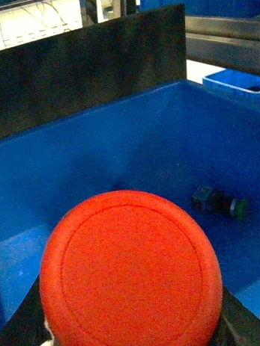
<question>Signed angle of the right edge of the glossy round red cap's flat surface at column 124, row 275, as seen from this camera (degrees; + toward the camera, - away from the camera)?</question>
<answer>-8</answer>
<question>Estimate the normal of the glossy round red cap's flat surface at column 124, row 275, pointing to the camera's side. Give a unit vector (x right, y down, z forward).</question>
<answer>(0.15, -0.40, -0.91)</answer>
